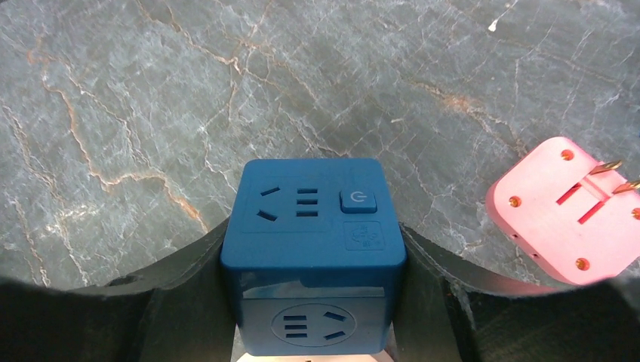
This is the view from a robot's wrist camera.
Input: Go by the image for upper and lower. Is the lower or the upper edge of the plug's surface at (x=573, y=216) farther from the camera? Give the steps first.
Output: Normal (right, down, forward): (-0.17, -0.22, -0.96)
Result: the upper edge
